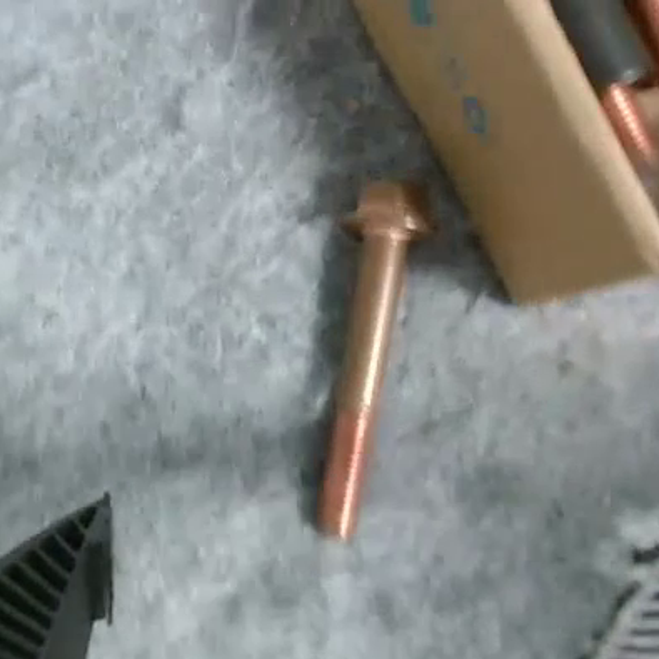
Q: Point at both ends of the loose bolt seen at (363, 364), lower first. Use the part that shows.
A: (330, 538) and (398, 181)
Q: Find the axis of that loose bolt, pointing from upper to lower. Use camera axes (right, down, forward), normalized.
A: [-0.17, 0.98, -0.06]
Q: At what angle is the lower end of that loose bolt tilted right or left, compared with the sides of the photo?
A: Left by 11 deg
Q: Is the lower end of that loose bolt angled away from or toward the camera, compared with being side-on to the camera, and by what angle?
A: Toward the camera by 1 deg
